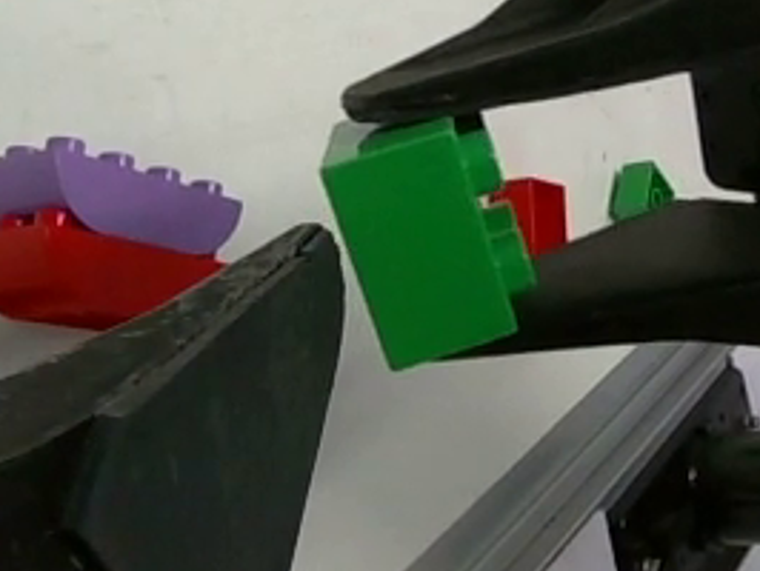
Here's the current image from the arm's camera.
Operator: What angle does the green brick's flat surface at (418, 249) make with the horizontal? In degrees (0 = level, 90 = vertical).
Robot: 57°.
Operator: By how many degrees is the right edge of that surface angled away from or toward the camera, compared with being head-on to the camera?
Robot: 2° away from the camera.
